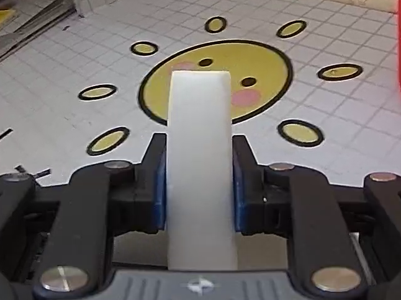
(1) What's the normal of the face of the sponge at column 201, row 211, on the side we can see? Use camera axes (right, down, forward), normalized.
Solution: x=-0.05, y=-0.11, z=-0.99
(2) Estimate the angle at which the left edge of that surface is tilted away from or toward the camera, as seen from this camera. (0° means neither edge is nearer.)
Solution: away from the camera by 3 deg
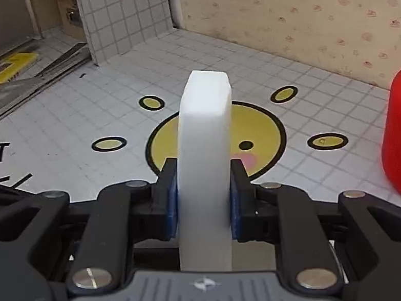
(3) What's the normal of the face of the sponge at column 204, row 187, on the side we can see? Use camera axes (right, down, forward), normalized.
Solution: x=-0.03, y=0.12, z=-0.99
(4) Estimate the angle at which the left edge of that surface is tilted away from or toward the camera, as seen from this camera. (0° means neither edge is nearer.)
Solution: away from the camera by 1 deg
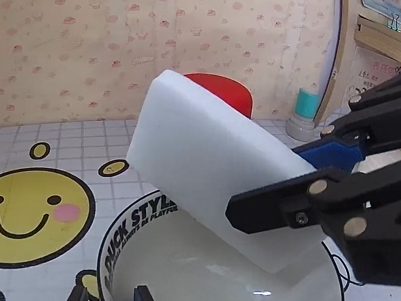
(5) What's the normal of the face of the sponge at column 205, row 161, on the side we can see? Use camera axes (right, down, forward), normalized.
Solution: x=-0.35, y=0.37, z=-0.86
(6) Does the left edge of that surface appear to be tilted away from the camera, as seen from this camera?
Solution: yep
